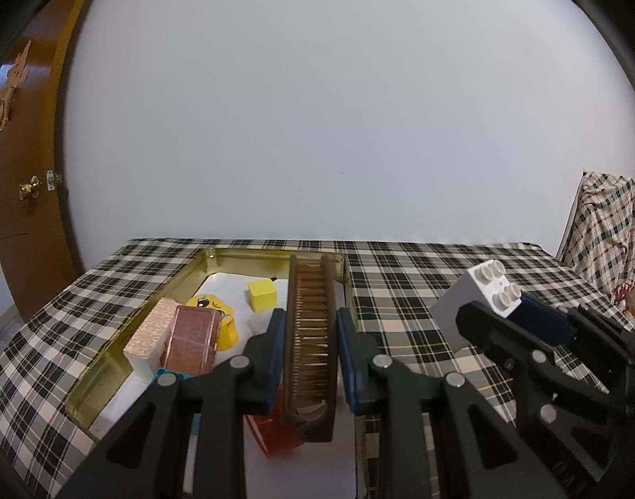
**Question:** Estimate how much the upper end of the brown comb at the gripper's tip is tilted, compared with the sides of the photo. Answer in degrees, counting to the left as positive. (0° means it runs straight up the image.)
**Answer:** -2

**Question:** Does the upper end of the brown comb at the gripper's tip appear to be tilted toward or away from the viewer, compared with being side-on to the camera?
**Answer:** away from the viewer

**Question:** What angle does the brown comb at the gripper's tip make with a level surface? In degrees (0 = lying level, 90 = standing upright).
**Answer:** 29 degrees

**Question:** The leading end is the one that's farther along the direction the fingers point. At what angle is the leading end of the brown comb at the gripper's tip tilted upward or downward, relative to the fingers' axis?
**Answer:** 38 degrees upward

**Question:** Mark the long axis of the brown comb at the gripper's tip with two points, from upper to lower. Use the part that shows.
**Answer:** (313, 254) and (307, 442)

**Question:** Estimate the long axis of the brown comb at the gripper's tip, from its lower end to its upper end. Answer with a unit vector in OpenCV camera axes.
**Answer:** (0.01, -0.79, 0.62)

